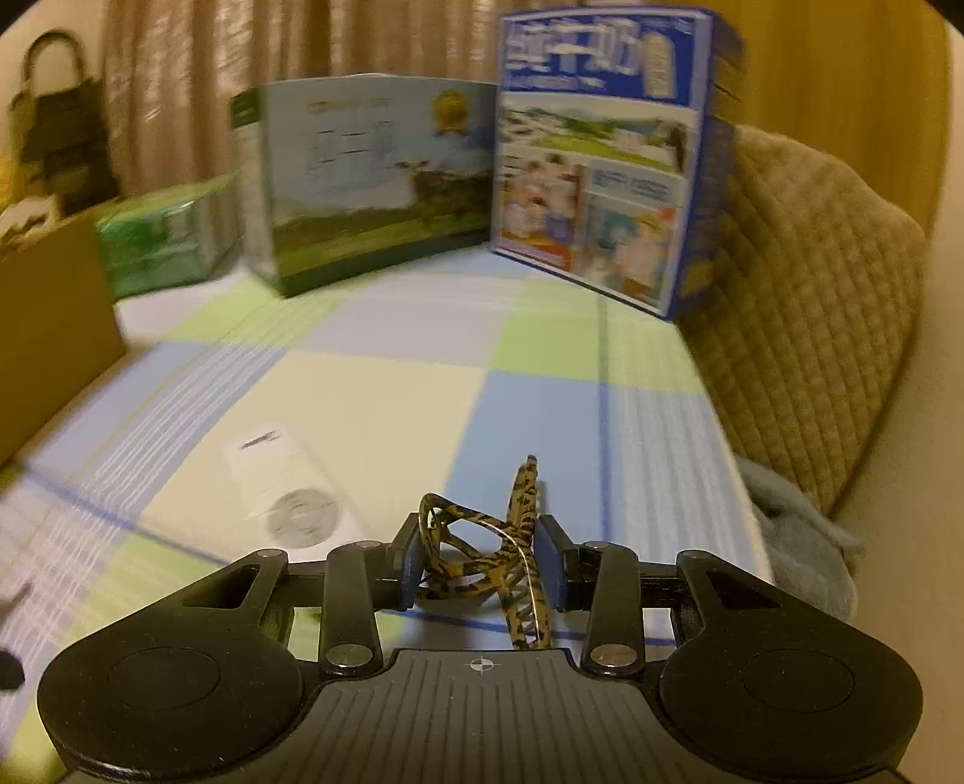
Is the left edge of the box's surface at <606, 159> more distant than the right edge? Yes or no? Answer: Yes.
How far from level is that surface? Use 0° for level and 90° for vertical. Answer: 90 degrees.
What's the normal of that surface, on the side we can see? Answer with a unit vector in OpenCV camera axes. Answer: [-0.73, 0.37, -0.58]
